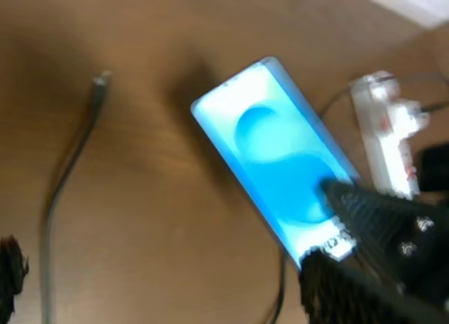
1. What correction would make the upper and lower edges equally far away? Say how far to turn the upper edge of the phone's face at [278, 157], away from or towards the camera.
turn it towards the camera by 6 deg
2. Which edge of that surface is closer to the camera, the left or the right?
left
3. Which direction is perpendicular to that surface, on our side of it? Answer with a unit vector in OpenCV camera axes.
[0.18, -0.08, -0.98]
